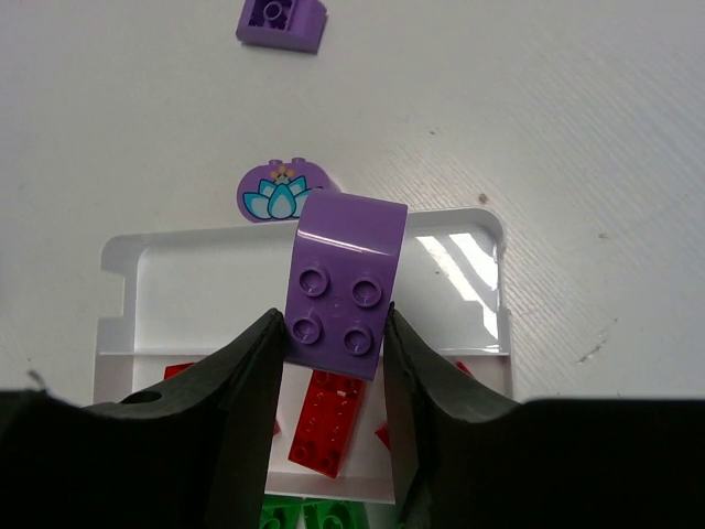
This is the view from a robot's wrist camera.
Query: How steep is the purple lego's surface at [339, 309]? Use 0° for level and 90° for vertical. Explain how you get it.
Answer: Normal (right, down, forward): x=-0.11, y=0.23, z=-0.97
Up: x=-0.23, y=-0.12, z=-0.97
Result: 21°.
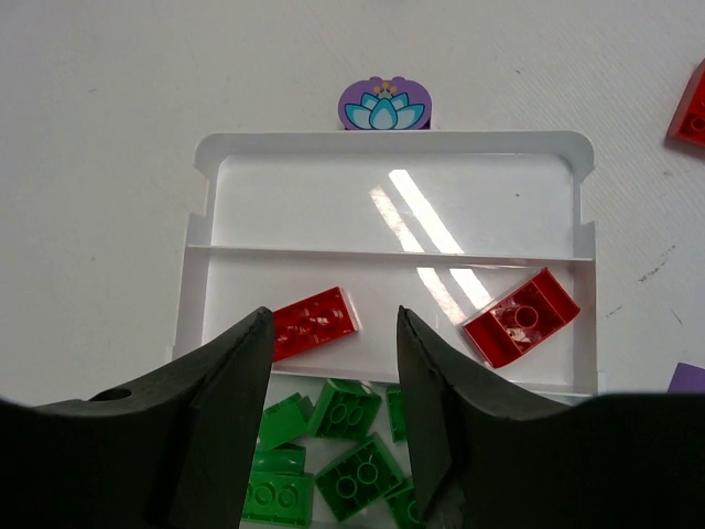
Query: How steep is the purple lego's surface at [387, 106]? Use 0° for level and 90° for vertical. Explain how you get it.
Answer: Normal (right, down, forward): x=-0.14, y=-0.13, z=-0.98
Up: x=-0.14, y=-0.14, z=-0.98
Result: 0°.
